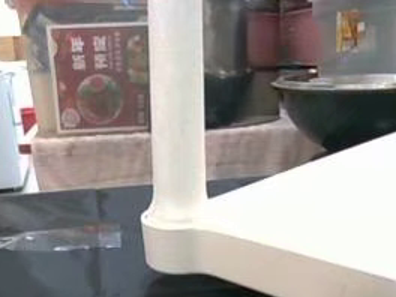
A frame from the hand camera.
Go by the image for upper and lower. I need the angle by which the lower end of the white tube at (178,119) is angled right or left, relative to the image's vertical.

right by 1°

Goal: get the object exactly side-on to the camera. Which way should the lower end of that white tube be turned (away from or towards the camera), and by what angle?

turn it towards the camera by 5°

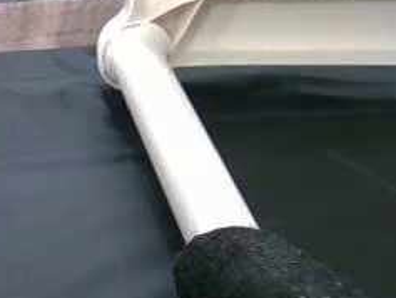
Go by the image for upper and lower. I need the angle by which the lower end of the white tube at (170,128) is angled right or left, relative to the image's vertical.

right by 24°

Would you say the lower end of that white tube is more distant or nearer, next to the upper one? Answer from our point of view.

nearer

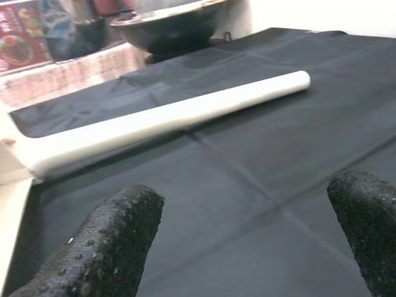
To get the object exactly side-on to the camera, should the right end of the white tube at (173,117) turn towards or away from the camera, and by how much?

turn it towards the camera by 11°

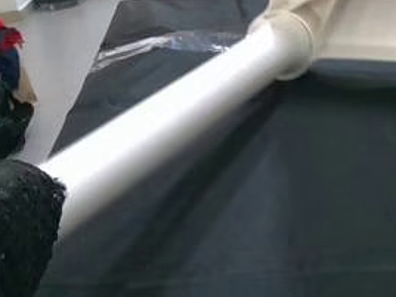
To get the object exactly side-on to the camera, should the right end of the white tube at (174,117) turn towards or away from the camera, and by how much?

turn it towards the camera by 48°

